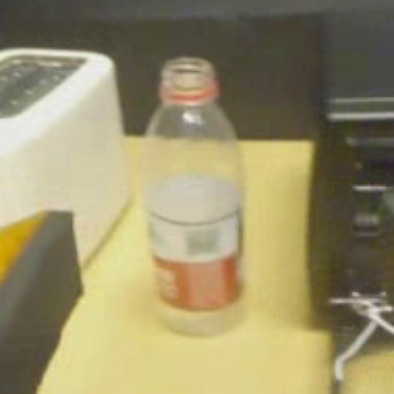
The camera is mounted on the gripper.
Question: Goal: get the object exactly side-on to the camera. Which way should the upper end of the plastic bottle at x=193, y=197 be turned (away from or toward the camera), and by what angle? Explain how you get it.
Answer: Ends: upper x=187, y=58; lower x=199, y=335
Axis, lower to upper (right, down, forward): (-0.03, -0.88, -0.48)
Result: Turn it 30 degrees away from the camera.

